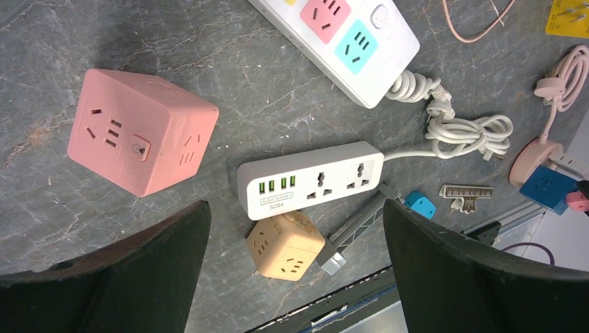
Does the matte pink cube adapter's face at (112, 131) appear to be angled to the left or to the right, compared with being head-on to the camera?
To the left
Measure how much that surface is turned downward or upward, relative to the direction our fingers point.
Upward by 40°
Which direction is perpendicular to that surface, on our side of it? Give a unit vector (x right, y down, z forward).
(-0.21, 0.18, -0.96)
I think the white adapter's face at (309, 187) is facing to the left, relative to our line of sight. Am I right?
No
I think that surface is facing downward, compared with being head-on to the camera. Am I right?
Yes
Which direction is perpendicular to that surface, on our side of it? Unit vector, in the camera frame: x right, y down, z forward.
(0.43, 0.45, -0.78)
